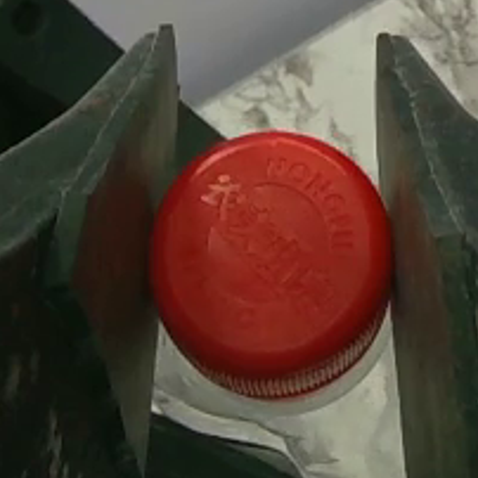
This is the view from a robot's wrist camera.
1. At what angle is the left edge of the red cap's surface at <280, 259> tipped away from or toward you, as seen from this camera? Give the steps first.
Normal (right, down, forward): (-0.09, -0.18, -0.98)
Result: away by 3°
